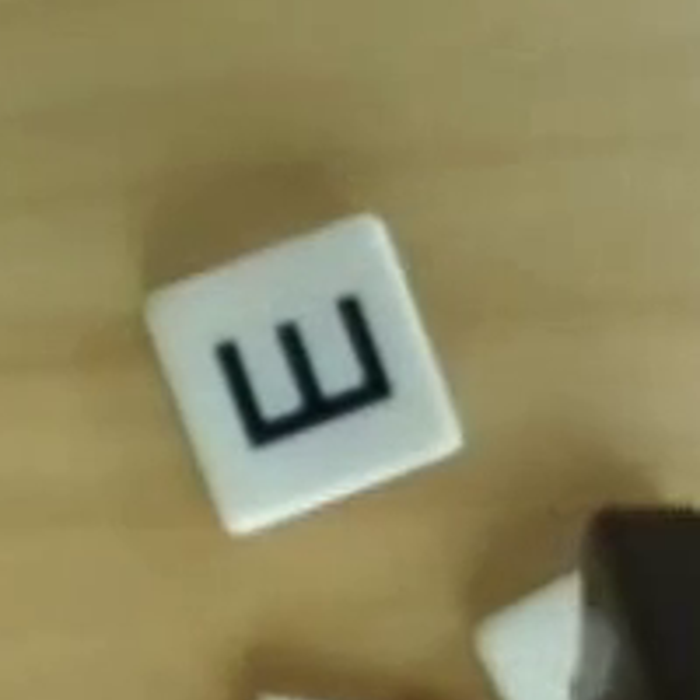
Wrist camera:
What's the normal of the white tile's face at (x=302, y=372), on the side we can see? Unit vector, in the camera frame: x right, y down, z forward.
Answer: (0.10, -0.02, -0.99)
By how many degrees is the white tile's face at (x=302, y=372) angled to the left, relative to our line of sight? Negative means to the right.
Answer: -5
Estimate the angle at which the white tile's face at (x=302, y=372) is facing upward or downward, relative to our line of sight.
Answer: upward by 1°
